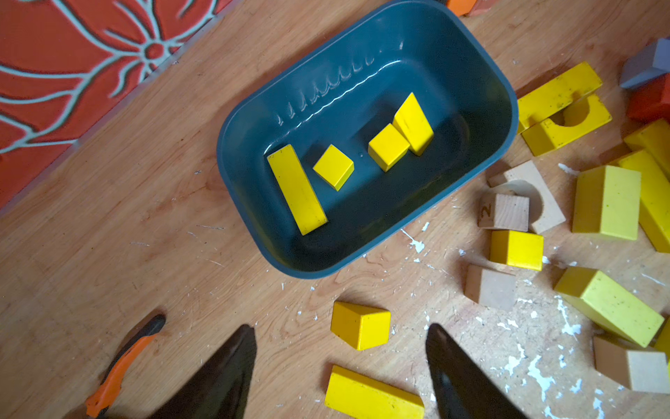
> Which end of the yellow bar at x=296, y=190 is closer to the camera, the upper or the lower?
lower
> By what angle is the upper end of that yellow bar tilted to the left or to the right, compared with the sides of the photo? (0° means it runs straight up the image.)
24 deg left
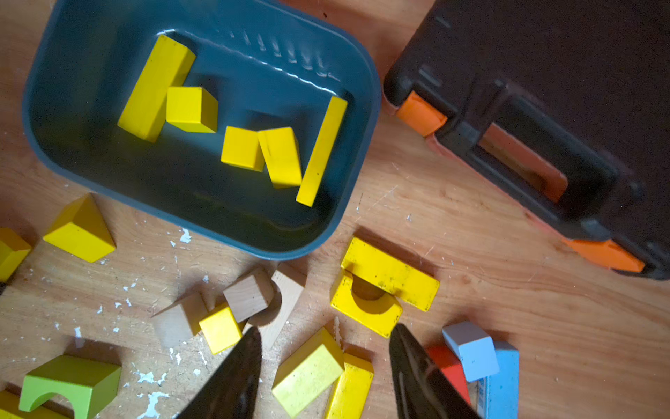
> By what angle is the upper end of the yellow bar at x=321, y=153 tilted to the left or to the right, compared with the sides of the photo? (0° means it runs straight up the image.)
20 deg right
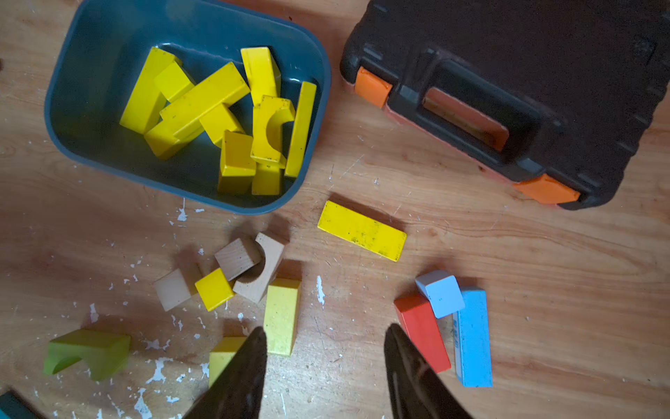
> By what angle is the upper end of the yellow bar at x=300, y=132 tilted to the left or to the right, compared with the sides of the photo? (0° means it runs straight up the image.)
11 deg right
